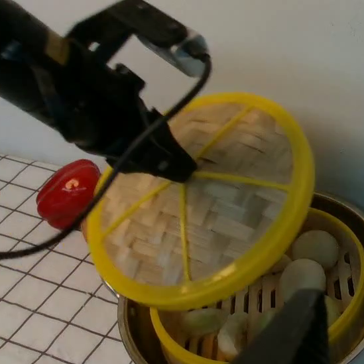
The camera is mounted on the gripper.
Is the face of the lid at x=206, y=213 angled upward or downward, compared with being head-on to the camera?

upward

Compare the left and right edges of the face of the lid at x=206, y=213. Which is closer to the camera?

the right edge

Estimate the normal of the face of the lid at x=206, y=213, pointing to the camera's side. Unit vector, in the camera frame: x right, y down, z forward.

x=-0.38, y=-0.58, z=-0.72

